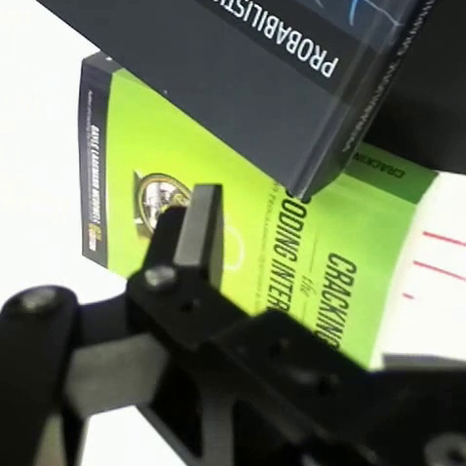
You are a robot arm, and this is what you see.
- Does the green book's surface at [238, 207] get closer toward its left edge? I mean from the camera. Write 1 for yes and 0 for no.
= 0
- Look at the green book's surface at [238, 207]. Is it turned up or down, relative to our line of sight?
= down
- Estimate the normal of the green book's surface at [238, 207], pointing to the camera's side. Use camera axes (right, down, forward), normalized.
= [-0.58, 0.46, -0.67]
